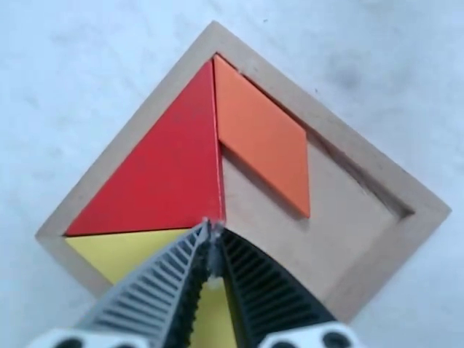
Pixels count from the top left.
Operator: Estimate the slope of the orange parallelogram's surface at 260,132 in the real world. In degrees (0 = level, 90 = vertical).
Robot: 3 degrees
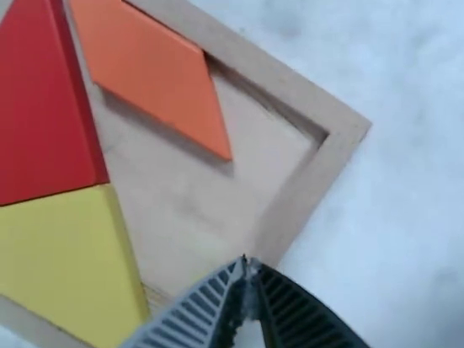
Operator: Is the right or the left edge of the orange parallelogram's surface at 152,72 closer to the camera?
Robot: The right edge
